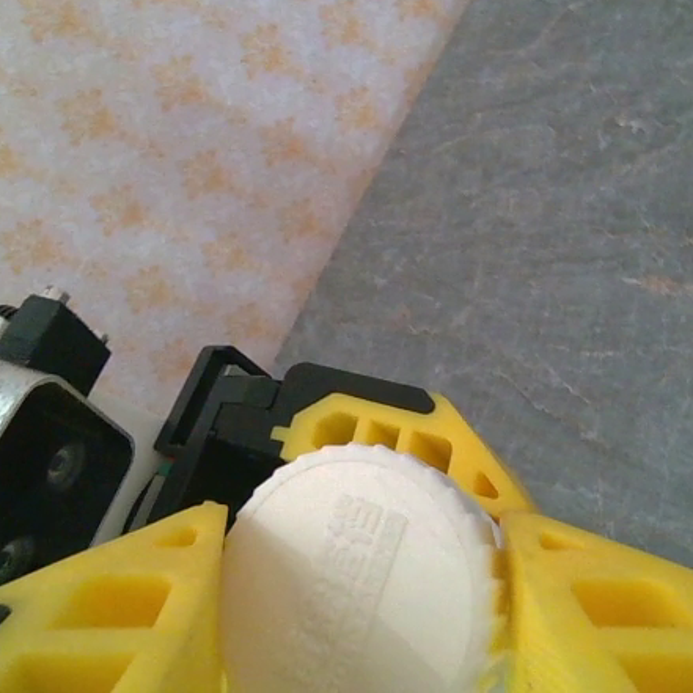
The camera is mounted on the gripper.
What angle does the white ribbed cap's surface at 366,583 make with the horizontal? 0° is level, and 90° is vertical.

41°.

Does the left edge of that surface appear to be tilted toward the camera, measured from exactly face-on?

No.

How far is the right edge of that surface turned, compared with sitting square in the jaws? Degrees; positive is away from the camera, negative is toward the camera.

-8

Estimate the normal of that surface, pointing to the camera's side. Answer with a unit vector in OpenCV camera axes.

[-0.19, -0.34, -0.92]

